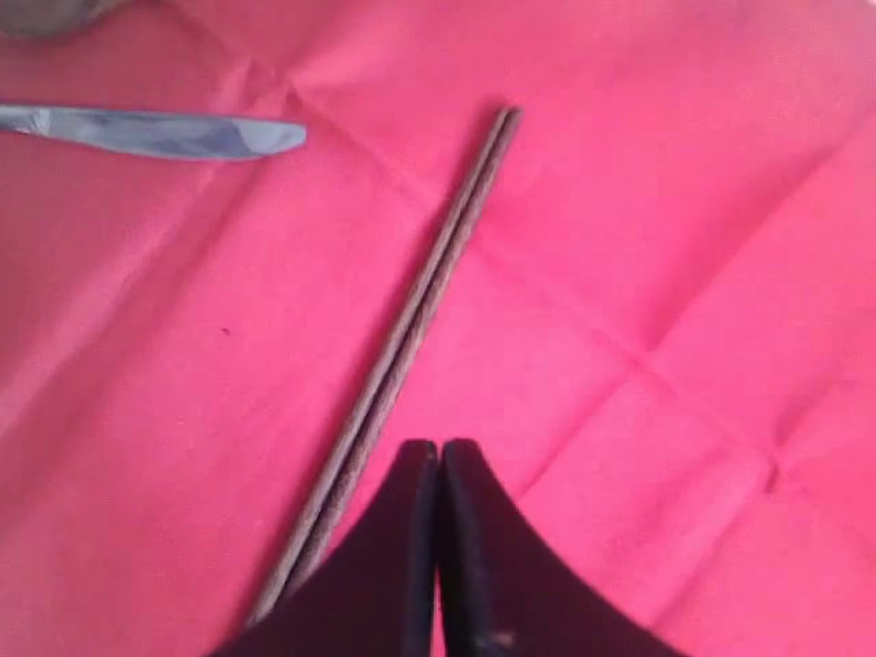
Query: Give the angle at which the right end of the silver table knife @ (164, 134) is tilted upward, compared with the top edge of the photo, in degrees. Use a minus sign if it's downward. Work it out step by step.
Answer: Ends: right (305, 146); left (0, 120)
Result: -5
